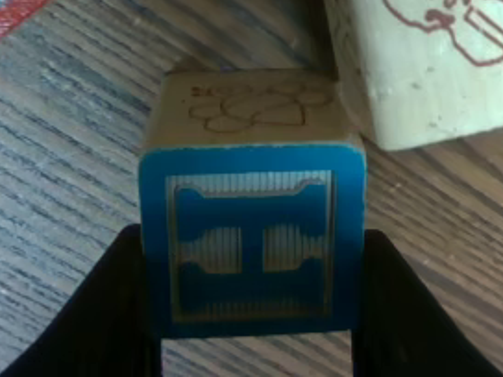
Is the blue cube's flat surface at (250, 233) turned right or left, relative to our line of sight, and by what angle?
Right by 2°
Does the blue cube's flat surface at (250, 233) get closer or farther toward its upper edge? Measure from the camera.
Closer
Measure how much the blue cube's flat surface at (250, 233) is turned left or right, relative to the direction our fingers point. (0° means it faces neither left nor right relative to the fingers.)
Right by 4°
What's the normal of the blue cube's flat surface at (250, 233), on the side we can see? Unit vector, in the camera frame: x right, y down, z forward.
[0.03, 0.48, -0.88]
